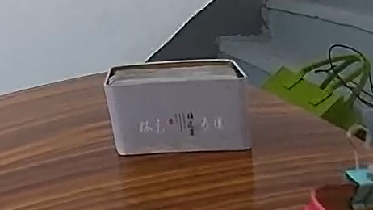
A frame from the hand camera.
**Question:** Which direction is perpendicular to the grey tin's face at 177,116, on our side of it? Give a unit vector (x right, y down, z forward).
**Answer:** (0.05, 0.24, -0.97)

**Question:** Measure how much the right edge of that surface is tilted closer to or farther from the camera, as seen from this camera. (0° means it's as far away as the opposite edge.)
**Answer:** 2 deg farther from the camera

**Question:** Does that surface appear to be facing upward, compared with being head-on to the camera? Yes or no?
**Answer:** no

